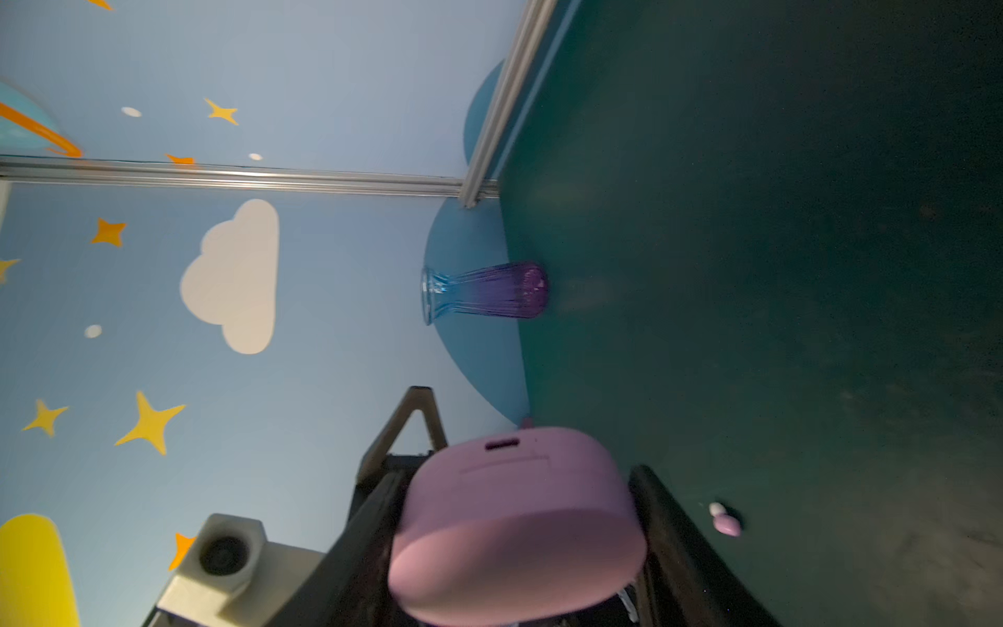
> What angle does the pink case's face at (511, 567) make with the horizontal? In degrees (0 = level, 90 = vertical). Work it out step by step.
Normal (right, down, forward): (0.07, 0.46, -0.88)
Up: (-0.94, 0.06, -0.32)
Result: 76°.
